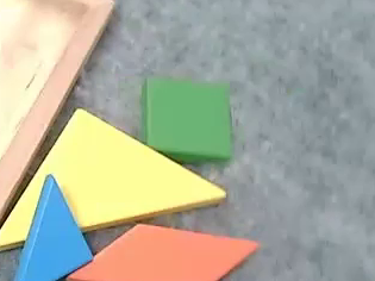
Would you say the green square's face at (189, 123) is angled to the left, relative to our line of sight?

No

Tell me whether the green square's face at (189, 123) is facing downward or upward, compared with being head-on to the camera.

Up

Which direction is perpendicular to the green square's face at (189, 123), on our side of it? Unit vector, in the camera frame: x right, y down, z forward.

(0.32, -0.50, -0.80)

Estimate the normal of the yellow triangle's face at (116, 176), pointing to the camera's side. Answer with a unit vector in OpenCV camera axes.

(0.34, -0.50, -0.80)

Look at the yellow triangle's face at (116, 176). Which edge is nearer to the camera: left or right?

Left

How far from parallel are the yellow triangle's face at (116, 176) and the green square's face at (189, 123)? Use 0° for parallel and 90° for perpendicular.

1°

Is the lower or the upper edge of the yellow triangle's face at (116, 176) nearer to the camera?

Lower

